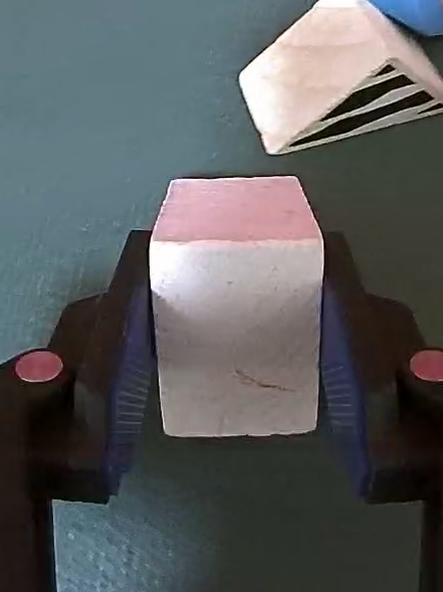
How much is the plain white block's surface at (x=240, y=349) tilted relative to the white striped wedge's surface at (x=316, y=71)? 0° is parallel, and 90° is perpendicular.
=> 51°
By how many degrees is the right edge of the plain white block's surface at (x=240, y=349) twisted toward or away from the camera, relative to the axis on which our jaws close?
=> away from the camera by 1°
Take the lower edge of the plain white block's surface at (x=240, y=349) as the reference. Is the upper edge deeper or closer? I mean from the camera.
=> closer
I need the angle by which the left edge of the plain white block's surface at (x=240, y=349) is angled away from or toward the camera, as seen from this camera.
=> toward the camera by 2°
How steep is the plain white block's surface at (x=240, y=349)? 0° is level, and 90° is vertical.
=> 53°
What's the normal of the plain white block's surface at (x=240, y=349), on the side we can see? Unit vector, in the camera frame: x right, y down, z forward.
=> x=0.01, y=0.51, z=-0.86
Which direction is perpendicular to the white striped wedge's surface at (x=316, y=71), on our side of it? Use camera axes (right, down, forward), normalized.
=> x=-0.64, y=-0.03, z=-0.76
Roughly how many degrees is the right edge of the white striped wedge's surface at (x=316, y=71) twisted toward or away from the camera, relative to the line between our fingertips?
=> toward the camera by 39°
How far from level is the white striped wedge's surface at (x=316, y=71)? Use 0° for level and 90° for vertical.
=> 43°
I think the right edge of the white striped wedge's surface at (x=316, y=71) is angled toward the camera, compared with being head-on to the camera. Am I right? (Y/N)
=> Y
